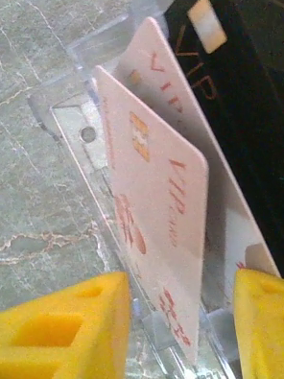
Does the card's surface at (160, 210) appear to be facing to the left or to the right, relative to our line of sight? left
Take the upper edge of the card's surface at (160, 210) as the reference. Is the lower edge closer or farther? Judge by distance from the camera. farther
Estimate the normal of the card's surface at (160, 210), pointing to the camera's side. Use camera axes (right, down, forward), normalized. (-0.88, 0.36, -0.32)
